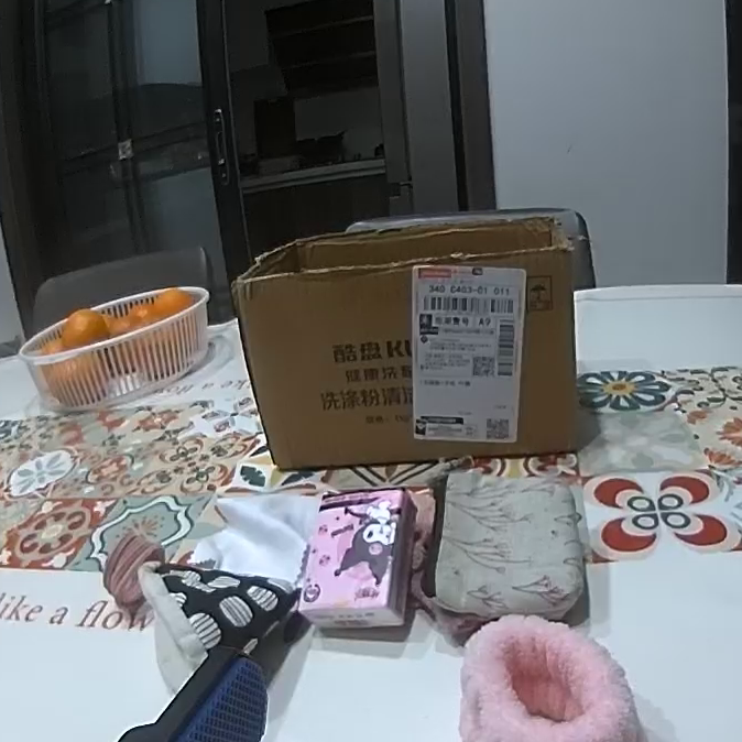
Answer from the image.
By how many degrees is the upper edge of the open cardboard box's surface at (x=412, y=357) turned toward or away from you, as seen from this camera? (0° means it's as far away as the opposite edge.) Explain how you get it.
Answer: Normal (right, down, forward): x=-0.19, y=0.37, z=-0.91
Result: 21 deg toward
